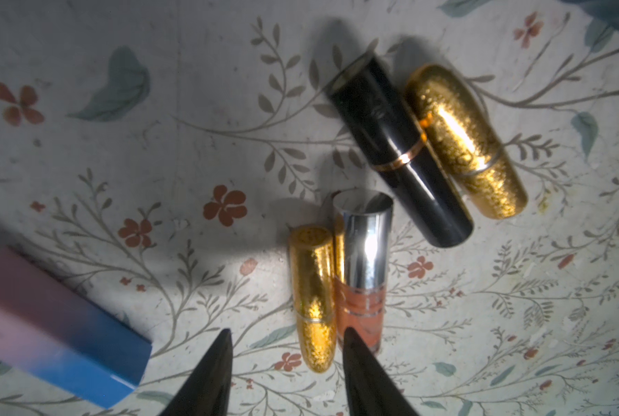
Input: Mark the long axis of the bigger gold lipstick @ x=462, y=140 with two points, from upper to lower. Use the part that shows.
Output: x=415, y=71 and x=513, y=215
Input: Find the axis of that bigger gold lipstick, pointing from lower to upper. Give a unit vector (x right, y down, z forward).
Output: [-0.70, -0.58, -0.40]
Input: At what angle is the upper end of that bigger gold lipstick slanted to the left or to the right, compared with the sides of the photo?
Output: 34° left
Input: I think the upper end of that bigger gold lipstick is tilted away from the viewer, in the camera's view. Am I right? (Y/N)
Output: N
